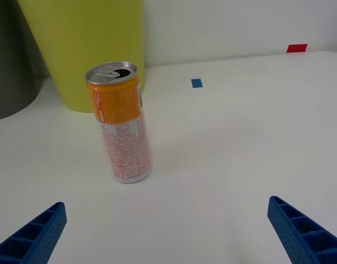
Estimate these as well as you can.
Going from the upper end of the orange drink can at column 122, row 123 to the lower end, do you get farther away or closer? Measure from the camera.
farther away
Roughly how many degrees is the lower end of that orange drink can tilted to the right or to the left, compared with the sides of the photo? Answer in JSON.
{"direction": "right", "degrees": 12}
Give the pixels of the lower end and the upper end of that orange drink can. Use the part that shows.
column 135, row 182 and column 108, row 63
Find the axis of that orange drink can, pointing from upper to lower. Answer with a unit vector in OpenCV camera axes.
(0.09, 0.81, 0.57)
